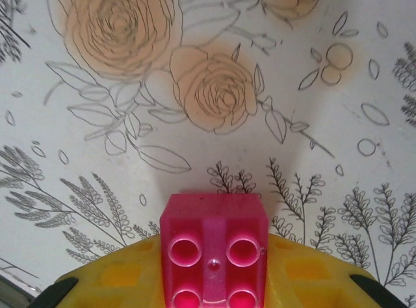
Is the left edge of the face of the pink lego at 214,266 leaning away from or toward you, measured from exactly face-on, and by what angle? 1° toward
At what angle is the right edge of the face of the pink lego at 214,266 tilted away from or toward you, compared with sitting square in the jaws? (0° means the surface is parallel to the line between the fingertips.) 0°
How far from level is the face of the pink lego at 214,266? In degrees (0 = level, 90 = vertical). 7°
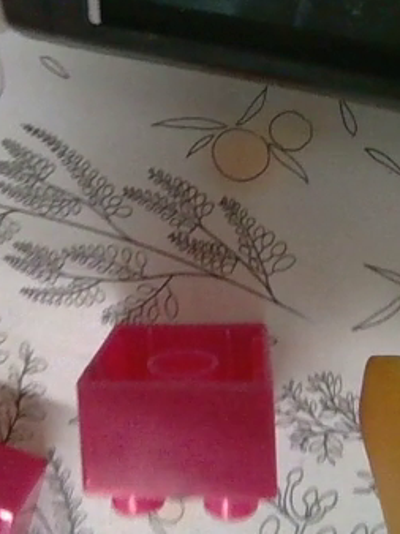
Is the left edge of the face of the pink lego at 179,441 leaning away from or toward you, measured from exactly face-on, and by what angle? 7° away
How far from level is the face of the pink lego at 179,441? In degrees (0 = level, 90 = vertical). 1°
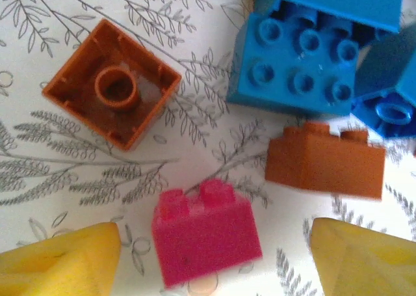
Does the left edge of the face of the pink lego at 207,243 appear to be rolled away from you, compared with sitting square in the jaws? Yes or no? no
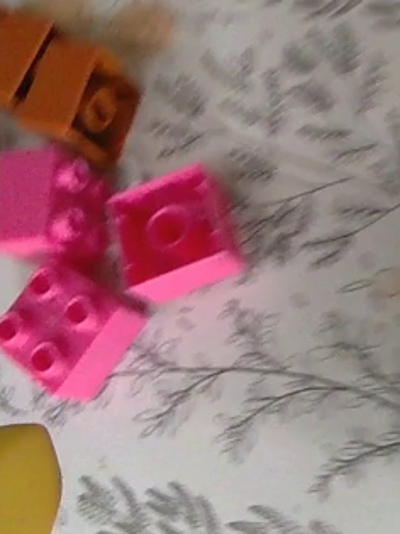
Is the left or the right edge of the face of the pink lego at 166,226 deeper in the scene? left
